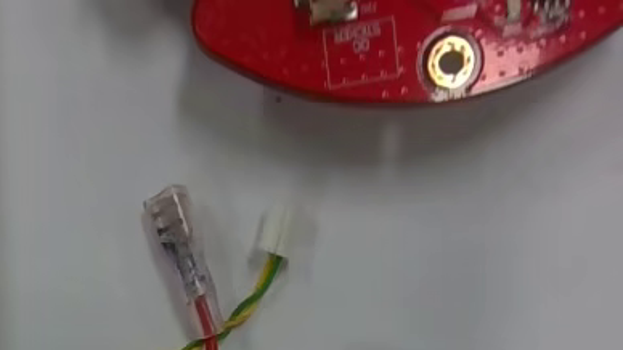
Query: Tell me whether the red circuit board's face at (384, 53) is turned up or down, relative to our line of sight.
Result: Up.
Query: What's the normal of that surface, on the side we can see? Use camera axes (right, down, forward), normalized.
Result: (0.06, -0.29, -0.96)
